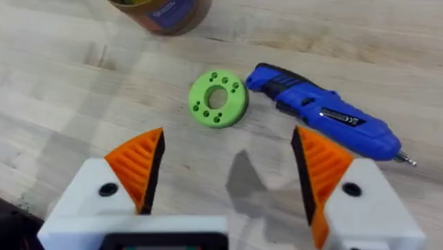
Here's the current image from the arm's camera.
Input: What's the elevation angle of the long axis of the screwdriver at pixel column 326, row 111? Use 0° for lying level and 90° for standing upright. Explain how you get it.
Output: Ends: right column 415, row 166; left column 253, row 67
Axis, left to right (right, down, forward): x=0.74, y=0.57, z=-0.36
Up: x=-0.28, y=-0.17, z=-0.94
Result: 2°
